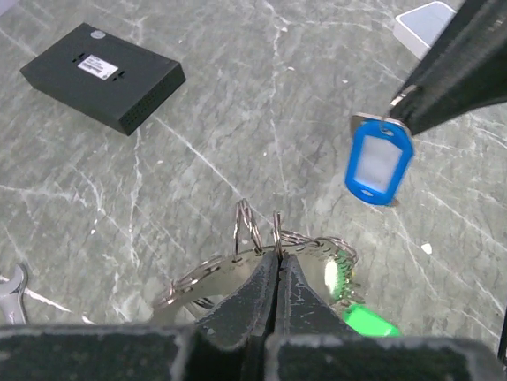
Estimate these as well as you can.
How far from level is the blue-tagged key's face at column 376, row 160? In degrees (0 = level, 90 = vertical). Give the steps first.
Normal (right, down, forward): [-0.50, 0.53, -0.69]
Up: [-0.14, -0.54, -0.83]
Result: 69 degrees
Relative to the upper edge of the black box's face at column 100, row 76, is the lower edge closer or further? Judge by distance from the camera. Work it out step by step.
Normal (right, down, forward): [-0.14, -0.54, -0.83]
Result: closer
